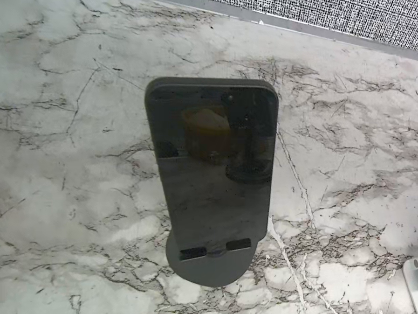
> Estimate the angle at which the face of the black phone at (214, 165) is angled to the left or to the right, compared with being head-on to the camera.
7° right.
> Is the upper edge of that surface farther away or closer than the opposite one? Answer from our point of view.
Closer.
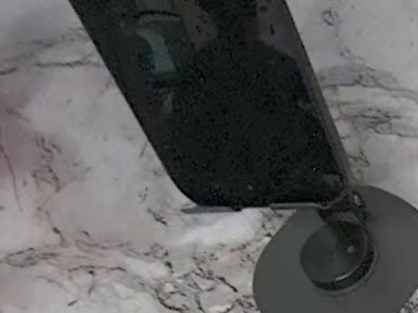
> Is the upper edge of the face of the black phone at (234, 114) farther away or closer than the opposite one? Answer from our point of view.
Closer.
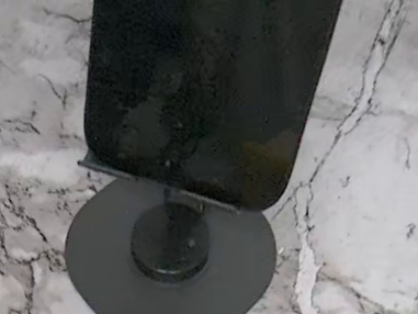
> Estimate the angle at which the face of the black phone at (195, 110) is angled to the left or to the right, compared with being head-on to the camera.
16° left.
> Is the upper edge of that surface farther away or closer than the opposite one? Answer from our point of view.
Closer.
